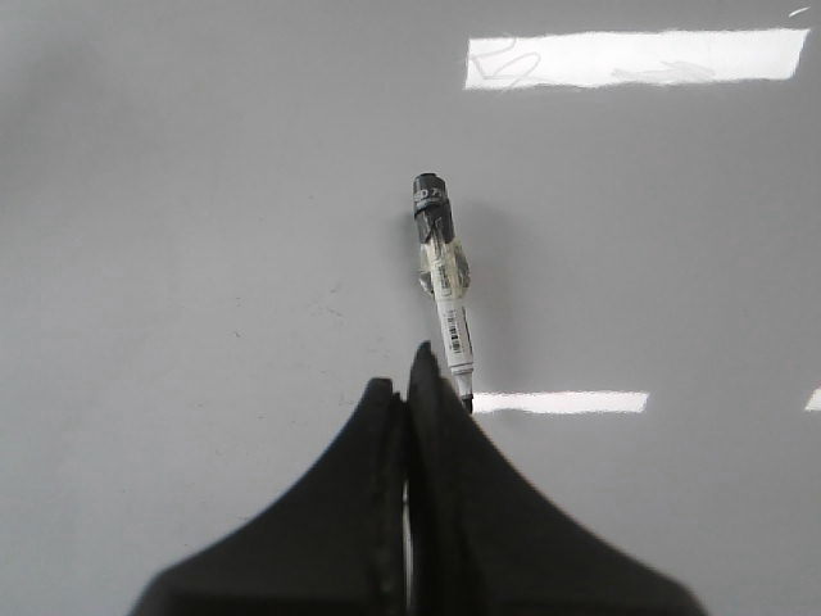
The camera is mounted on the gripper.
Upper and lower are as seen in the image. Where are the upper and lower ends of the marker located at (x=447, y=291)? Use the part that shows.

(x=426, y=173) and (x=469, y=411)

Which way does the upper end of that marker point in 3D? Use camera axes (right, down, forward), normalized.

[-0.18, -0.98, -0.09]

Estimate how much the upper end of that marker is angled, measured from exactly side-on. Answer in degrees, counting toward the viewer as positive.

4

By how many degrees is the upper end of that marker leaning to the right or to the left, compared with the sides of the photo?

10° to the left.

